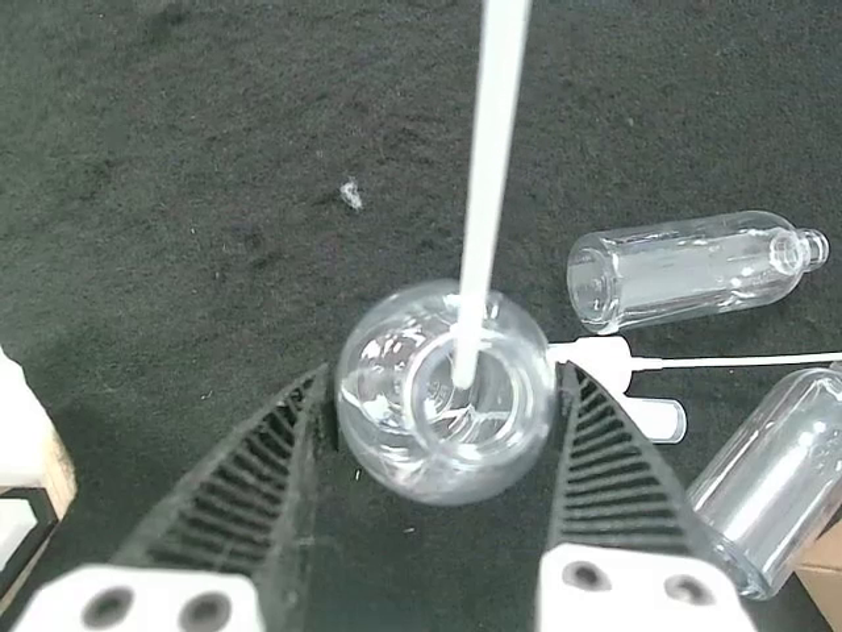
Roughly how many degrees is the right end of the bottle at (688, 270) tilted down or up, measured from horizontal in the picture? 11 deg up
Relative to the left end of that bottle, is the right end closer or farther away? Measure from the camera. Farther away
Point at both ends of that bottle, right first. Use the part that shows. (827, 243) and (569, 293)
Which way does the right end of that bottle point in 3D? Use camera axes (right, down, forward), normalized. [0.92, -0.17, 0.35]
